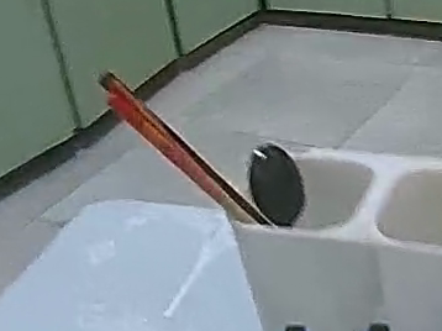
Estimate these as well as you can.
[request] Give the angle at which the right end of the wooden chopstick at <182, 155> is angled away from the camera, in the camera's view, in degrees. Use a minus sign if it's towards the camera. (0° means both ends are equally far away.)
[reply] 30
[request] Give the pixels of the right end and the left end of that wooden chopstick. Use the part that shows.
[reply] <267, 231> and <98, 79>
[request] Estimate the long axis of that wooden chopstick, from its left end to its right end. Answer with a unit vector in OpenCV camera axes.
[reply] (0.62, 0.57, 0.53)
